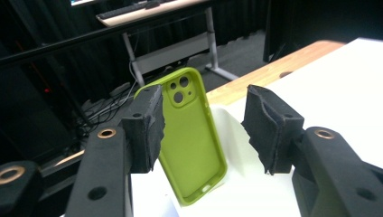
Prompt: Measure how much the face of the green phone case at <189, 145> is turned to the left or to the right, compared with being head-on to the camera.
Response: To the right by 36 degrees

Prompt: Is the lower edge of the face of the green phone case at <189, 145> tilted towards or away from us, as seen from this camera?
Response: Away from us

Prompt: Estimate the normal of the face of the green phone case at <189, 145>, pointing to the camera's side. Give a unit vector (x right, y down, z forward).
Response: x=0.57, y=0.14, z=-0.81

